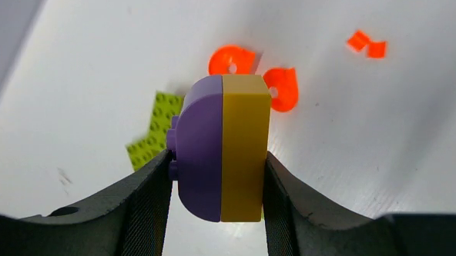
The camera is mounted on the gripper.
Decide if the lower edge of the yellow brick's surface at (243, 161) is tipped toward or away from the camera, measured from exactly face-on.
away from the camera

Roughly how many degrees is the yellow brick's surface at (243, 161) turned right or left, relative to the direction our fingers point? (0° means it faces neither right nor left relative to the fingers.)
0°

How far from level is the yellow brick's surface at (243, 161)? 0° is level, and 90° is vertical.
30°

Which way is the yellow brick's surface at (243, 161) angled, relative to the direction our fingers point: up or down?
up

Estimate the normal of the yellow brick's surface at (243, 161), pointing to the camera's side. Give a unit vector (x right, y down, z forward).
[-0.02, 0.38, -0.93]

